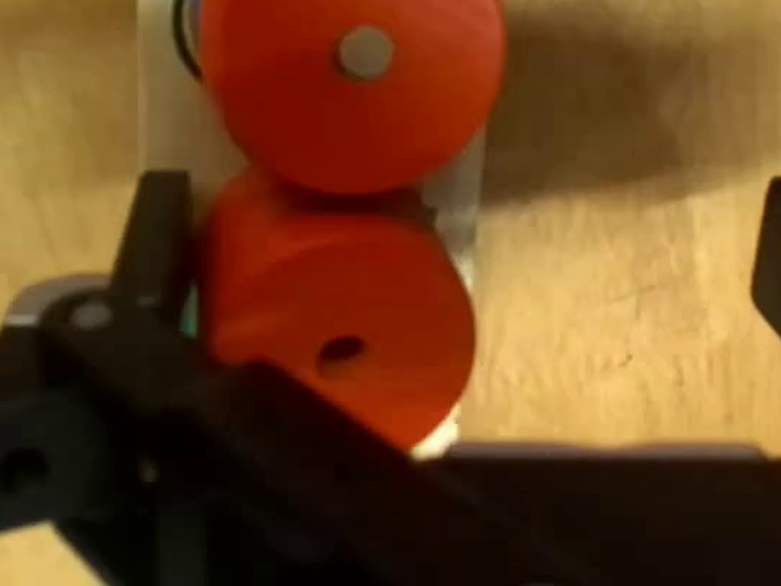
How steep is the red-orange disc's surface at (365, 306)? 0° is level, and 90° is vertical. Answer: 1 degree
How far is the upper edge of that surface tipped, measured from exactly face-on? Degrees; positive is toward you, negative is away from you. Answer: 31
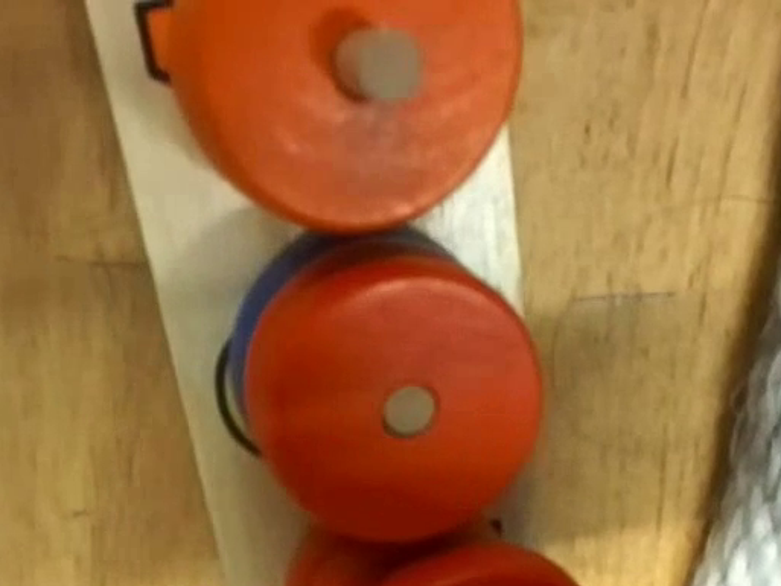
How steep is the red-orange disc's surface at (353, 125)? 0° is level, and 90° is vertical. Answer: 2 degrees
